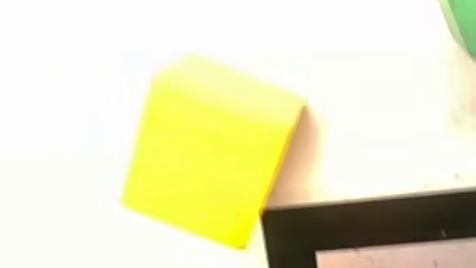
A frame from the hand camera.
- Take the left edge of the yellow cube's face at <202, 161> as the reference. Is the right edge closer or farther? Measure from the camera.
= Closer.
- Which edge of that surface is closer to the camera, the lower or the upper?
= The upper edge.
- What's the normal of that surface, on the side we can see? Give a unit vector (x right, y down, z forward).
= [-0.17, 0.23, -0.96]
